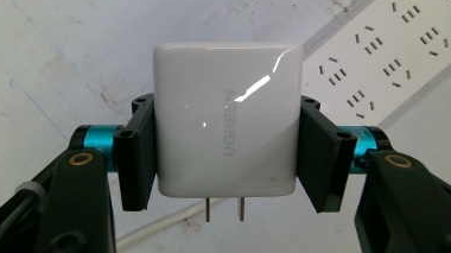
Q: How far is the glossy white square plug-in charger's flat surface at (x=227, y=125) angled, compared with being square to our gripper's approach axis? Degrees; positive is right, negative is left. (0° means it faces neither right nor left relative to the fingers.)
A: -1
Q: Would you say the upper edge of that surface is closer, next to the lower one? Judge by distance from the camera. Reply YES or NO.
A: YES
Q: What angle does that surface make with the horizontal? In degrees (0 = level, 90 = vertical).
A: 10 degrees
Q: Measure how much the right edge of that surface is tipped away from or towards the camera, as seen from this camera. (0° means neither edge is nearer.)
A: away by 5 degrees
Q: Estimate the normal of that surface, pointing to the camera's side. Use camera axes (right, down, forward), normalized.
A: [0.08, 0.24, -0.97]
